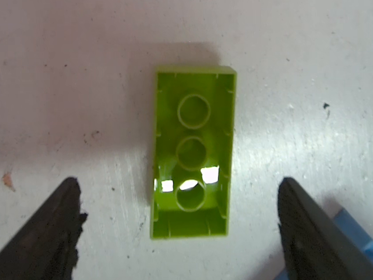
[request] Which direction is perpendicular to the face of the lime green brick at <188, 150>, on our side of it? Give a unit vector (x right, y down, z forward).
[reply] x=0.12, y=0.43, z=-0.89
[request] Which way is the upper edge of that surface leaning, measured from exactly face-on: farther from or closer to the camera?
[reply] closer
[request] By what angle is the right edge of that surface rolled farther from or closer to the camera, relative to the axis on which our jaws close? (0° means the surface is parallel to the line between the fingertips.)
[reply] 5° farther
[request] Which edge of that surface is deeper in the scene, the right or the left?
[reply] right
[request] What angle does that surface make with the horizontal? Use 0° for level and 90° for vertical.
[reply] 0°
